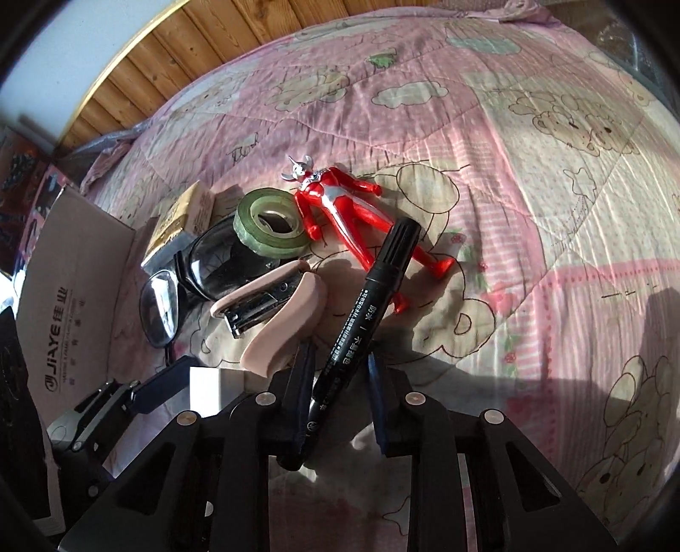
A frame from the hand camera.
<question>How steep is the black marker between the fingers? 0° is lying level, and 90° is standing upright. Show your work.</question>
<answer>Ends: upper (409, 218); lower (287, 469)
Axis, lower to upper (right, down, forward): x=0.42, y=-0.90, z=0.09
Up: x=-0.30, y=-0.35, z=-0.89
Result: 6°</answer>
